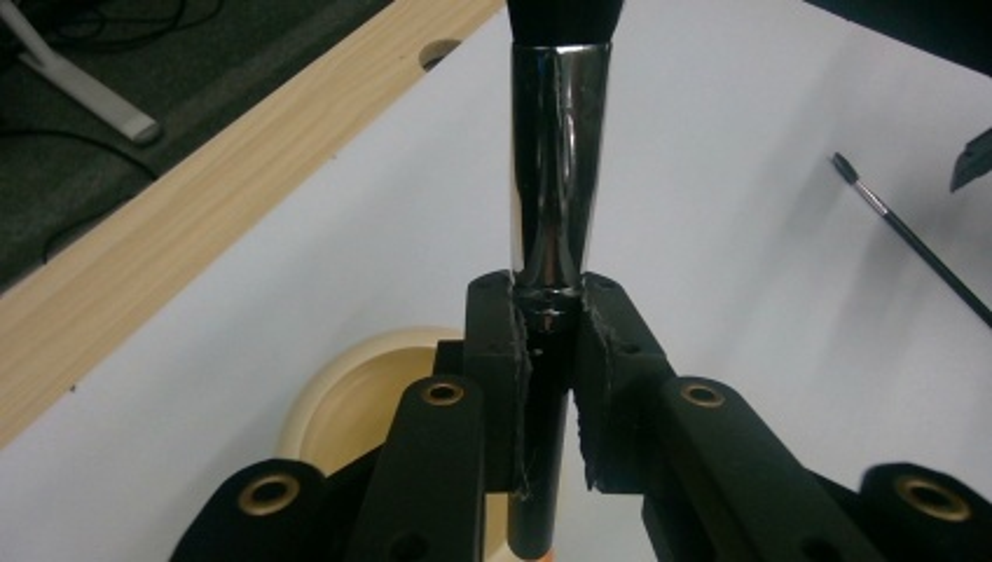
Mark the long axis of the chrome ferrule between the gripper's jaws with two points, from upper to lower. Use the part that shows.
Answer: (x=566, y=44) and (x=543, y=331)
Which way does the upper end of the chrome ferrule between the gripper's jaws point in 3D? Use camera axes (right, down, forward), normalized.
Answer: [0.02, -0.88, -0.47]
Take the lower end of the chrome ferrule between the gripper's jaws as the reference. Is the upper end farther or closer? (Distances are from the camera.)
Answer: Closer
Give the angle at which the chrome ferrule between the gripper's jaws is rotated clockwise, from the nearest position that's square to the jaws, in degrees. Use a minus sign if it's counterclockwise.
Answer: 1
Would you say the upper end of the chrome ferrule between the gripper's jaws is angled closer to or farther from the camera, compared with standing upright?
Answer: Farther from the camera
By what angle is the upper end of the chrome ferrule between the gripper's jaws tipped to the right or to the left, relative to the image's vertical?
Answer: 5° to the right
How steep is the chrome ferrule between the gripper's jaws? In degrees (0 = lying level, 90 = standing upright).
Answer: 55°
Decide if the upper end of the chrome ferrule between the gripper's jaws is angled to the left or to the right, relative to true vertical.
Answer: To the left
